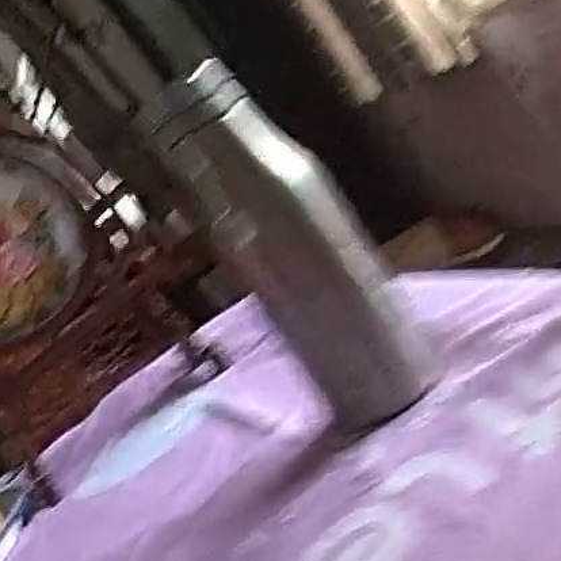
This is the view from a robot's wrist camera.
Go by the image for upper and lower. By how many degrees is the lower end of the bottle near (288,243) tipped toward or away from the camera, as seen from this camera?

0 deg

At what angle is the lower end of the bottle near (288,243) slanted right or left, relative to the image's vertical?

right by 34 deg

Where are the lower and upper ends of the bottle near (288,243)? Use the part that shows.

(396,417) and (168,78)

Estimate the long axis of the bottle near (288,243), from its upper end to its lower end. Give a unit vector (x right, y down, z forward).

(0.53, 0.85, 0.03)

